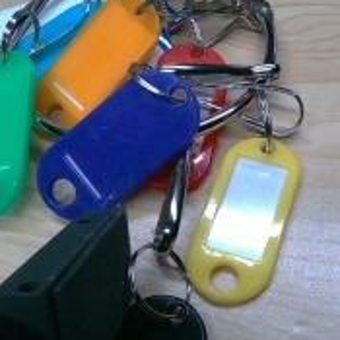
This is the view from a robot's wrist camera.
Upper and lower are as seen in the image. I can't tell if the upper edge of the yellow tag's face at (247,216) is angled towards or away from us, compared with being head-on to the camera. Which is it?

Away from us

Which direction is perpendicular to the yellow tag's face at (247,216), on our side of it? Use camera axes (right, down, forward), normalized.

x=-0.16, y=-0.54, z=-0.83

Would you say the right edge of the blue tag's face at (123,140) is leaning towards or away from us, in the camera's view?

Towards us

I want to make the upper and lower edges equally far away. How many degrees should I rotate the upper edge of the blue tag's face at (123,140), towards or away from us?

Turn it towards us by 6 degrees

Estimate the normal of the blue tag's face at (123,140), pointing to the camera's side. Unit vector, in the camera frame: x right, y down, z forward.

x=-0.25, y=-0.04, z=-0.97

